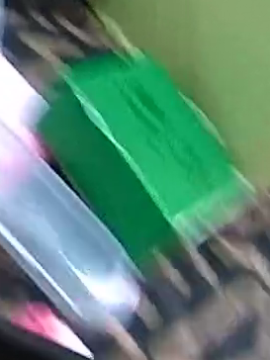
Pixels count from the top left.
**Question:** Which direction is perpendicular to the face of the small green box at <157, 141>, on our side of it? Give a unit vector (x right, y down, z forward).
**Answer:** (0.64, -0.57, -0.51)

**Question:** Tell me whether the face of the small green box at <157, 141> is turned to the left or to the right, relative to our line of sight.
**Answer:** to the right

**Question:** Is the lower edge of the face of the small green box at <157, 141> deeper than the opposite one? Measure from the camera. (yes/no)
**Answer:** no

